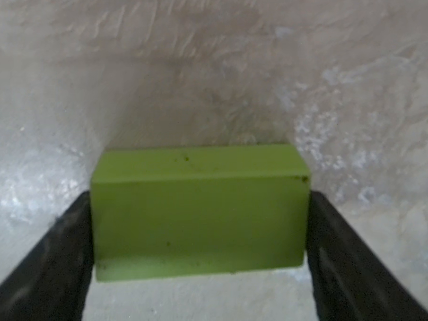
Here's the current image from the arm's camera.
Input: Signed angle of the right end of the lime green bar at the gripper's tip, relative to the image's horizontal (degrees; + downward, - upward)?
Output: -7
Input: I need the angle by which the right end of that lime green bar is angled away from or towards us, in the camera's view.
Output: Away from us by 3 degrees
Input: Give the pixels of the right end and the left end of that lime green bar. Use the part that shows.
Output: x=315, y=201 and x=88, y=227
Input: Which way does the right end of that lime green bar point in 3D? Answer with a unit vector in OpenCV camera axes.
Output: [0.99, -0.09, 0.09]
